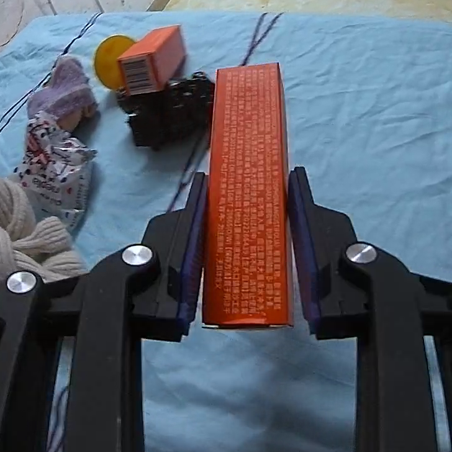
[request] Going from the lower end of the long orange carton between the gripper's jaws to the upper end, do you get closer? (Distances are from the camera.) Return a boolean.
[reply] False
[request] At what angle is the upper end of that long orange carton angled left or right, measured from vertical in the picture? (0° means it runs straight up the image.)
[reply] 2° left
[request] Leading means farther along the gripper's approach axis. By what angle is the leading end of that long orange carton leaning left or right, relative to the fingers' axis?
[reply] 2° left
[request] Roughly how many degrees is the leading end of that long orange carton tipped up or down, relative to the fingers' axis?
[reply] 36° up
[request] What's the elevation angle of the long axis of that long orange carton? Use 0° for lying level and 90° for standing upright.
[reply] 8°
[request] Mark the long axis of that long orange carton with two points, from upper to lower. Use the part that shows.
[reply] x=244, y=63 and x=254, y=328
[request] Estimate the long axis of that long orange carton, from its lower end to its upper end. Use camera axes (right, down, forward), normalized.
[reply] [0.00, -0.95, 0.32]
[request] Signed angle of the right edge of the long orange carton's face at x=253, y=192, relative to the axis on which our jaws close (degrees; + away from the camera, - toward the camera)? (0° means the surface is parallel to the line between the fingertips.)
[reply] -8
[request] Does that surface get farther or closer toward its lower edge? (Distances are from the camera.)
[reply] Closer
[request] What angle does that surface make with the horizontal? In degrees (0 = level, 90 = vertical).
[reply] 10°
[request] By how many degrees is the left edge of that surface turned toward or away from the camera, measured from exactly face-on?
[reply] 7° away
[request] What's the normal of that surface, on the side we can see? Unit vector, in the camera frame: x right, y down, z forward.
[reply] [-0.18, -0.32, -0.93]
